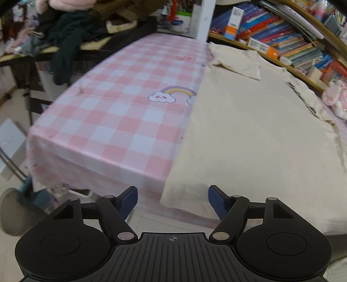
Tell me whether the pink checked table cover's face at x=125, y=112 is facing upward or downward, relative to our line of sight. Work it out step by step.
Normal (right, down, forward): [0.16, -0.63, -0.76]
Result: up

